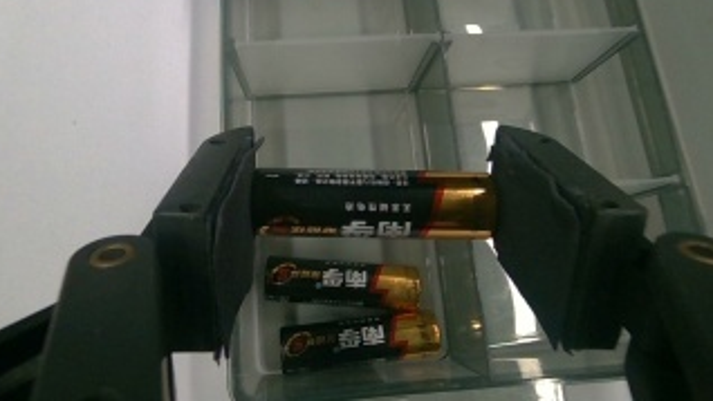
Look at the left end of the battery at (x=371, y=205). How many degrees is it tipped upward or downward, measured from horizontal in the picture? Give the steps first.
Ends: left (x=252, y=202); right (x=494, y=208)
Result: 1 deg up
